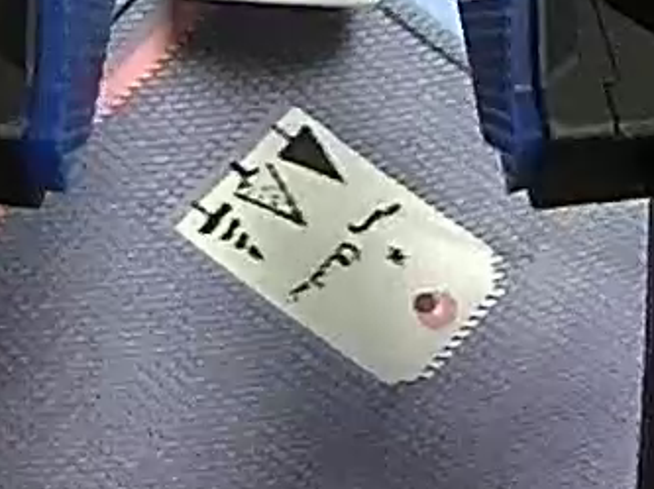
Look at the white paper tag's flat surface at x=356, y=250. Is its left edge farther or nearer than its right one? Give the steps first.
Normal (right, down, forward): x=0.15, y=-0.08, z=-0.99
Result: Nearer.
